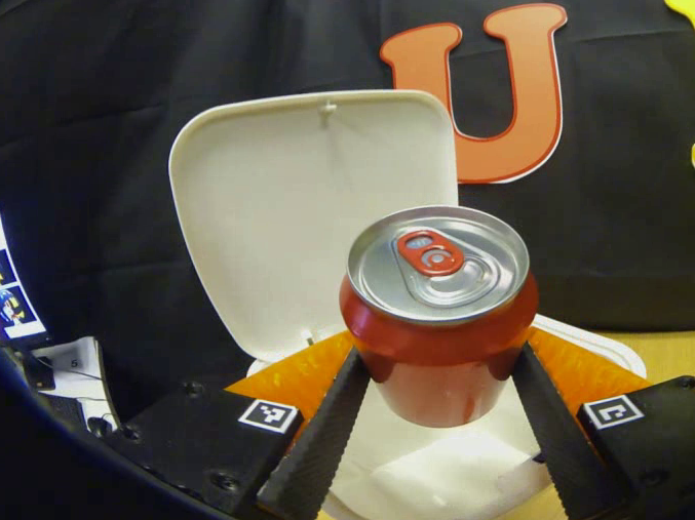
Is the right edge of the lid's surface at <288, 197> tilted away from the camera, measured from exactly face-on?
yep
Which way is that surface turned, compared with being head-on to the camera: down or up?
down
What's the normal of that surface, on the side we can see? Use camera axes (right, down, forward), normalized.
[0.41, 0.36, -0.83]
